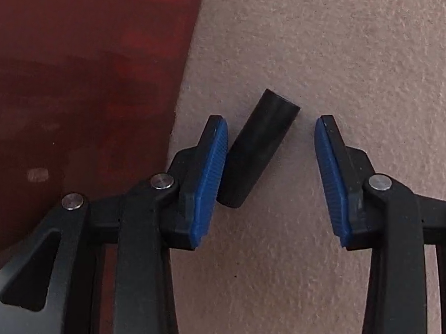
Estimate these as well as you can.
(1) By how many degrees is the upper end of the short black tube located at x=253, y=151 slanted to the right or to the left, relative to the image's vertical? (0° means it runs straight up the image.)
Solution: 29 degrees right
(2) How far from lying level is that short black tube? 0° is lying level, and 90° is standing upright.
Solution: 2 degrees
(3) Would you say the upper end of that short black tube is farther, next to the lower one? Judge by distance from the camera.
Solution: nope
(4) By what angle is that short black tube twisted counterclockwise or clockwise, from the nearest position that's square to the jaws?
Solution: 29 degrees CW
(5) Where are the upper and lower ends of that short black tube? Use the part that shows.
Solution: x=283, y=96 and x=223, y=205
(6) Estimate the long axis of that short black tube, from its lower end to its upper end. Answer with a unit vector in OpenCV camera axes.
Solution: x=0.44, y=-0.83, z=-0.34
